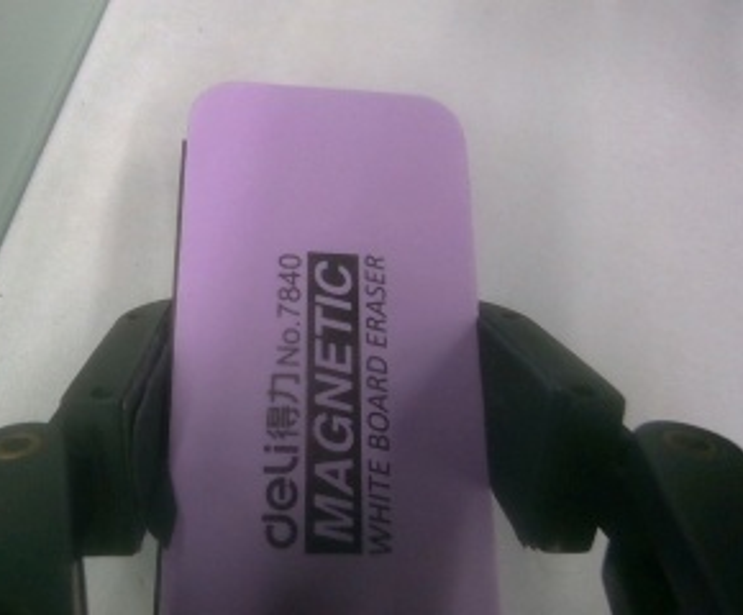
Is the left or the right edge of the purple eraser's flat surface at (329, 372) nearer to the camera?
left
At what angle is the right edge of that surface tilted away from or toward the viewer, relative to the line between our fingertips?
5° away
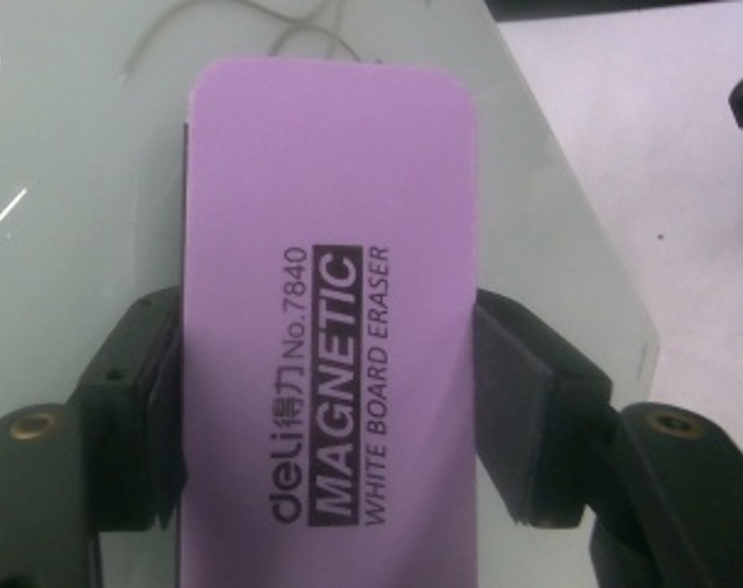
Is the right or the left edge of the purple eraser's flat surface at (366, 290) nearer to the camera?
left
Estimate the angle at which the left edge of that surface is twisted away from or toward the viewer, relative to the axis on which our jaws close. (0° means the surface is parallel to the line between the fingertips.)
4° toward
